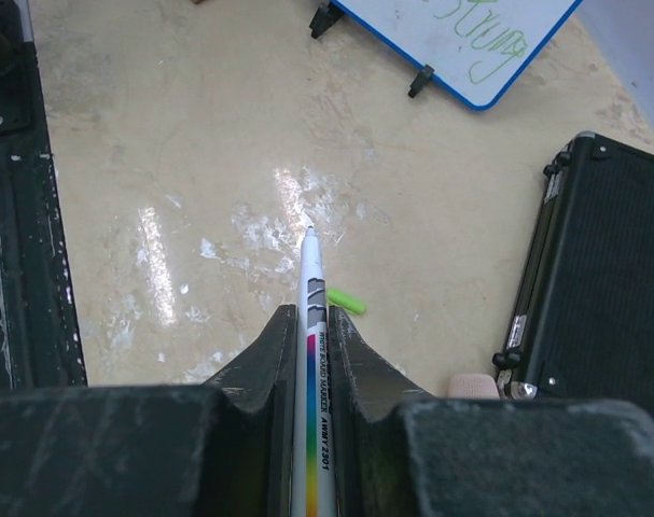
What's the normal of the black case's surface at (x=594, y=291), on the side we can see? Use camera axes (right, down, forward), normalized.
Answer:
x=0.07, y=-0.33, z=-0.94
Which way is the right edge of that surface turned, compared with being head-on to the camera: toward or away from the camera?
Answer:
away
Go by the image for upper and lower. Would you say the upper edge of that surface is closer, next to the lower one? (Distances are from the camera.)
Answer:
no
